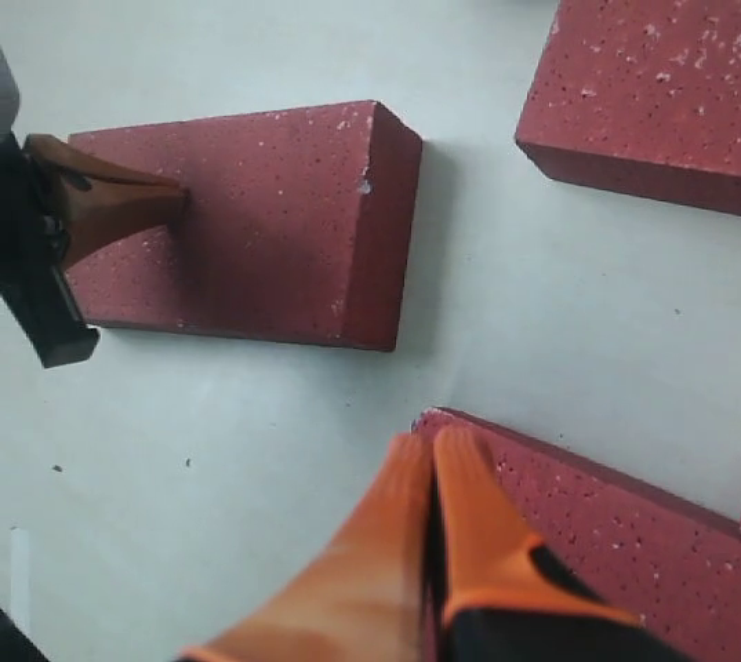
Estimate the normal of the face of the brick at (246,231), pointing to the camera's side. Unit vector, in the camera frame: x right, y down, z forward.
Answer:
[-0.56, -0.12, -0.82]
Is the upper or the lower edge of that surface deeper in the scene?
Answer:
upper
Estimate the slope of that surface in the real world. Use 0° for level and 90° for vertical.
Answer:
2°
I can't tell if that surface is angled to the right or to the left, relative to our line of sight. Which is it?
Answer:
left
